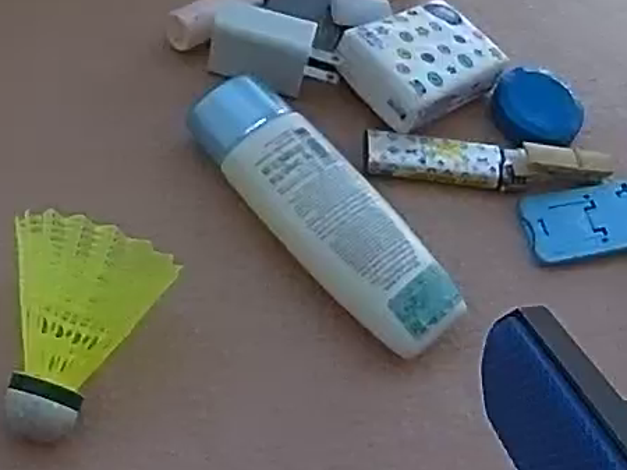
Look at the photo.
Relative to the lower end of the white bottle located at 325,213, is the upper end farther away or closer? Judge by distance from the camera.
Farther away

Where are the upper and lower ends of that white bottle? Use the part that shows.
209,89 and 439,337

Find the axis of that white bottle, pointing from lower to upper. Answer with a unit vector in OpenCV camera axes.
(-0.65, -0.72, 0.24)

